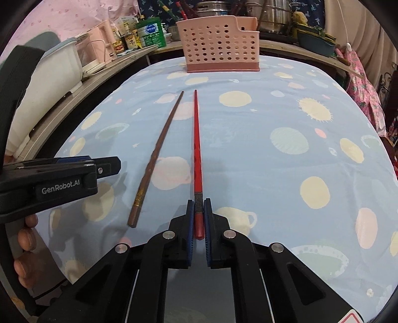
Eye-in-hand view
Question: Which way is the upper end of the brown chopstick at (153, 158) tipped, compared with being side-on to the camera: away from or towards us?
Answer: Away from us.

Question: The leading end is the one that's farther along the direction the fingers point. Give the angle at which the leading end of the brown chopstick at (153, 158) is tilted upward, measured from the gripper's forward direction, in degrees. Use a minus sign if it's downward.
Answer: 39

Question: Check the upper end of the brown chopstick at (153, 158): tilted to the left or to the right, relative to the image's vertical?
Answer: To the right.

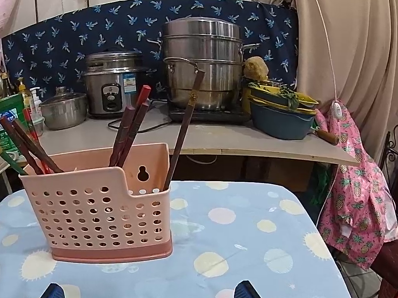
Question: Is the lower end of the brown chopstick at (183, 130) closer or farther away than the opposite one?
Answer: Farther away.

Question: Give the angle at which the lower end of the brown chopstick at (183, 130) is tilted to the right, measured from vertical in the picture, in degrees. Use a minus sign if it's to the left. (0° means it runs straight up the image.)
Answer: -17

